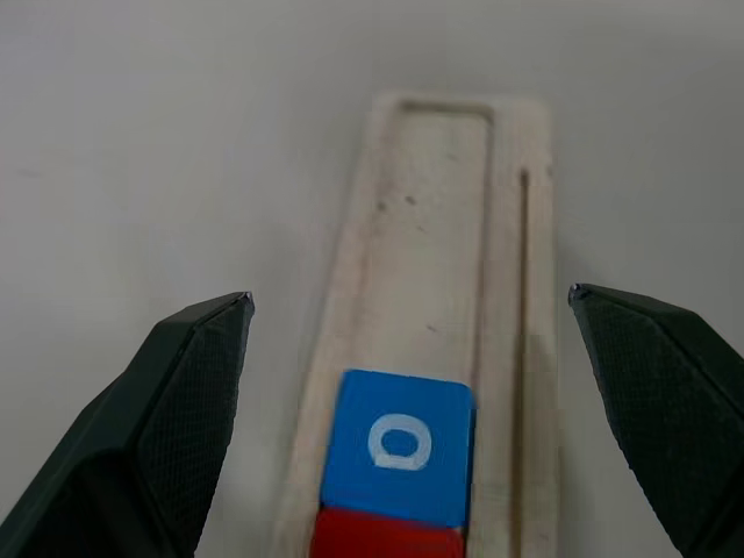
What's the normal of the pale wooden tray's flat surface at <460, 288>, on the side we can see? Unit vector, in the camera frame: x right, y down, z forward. (-0.09, -0.46, -0.88)
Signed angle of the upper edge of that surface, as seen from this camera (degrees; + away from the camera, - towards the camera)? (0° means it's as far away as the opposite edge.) 26
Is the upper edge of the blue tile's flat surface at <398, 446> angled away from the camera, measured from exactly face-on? yes
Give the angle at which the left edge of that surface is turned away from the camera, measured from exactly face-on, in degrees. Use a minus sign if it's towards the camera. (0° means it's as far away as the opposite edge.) 2
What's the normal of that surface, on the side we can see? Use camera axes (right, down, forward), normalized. (-0.09, -0.52, -0.85)
